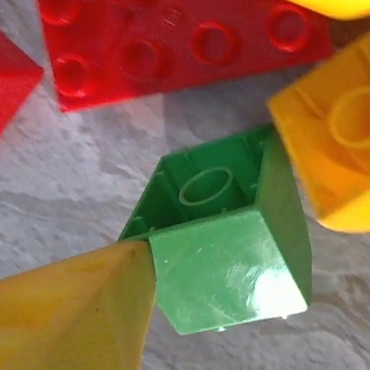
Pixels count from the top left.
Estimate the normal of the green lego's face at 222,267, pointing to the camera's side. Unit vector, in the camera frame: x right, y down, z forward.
x=-0.25, y=0.56, z=-0.79
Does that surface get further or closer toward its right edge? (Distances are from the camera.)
closer
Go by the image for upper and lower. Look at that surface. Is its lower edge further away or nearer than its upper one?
further away
